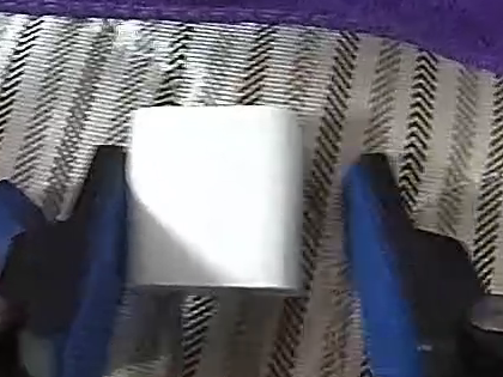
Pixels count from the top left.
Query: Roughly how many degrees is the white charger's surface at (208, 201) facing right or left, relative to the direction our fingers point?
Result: 6° left
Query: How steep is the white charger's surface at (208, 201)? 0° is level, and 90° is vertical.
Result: 4°
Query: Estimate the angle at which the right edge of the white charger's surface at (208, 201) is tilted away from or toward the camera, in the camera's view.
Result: 7° toward
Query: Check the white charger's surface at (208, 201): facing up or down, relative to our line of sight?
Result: up
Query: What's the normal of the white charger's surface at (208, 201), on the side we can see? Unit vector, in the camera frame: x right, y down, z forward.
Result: [-0.07, -0.18, -0.98]
